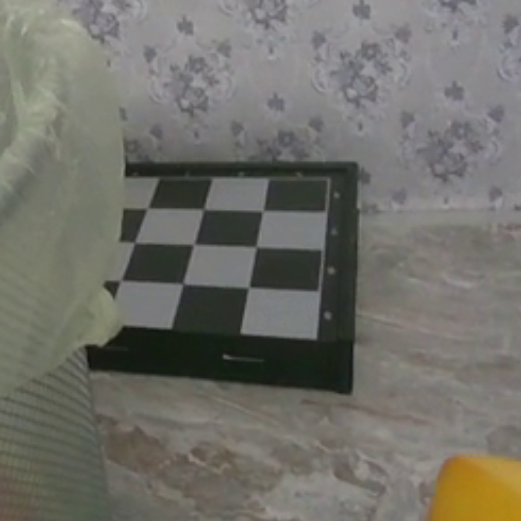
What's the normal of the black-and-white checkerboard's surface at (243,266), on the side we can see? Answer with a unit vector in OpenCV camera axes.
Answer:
[-0.05, -0.77, -0.63]
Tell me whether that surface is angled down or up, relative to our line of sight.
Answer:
up
